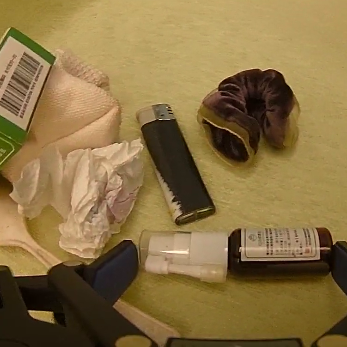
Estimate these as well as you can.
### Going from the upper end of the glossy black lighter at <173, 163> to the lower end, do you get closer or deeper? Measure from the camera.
Closer.

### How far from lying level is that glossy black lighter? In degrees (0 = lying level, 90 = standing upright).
3°.

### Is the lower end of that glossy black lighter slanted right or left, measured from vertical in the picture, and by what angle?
20° right.

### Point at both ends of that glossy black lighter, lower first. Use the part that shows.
<195, 222> and <152, 104>

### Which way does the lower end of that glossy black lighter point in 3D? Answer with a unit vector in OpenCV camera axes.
[0.29, 0.80, -0.52]

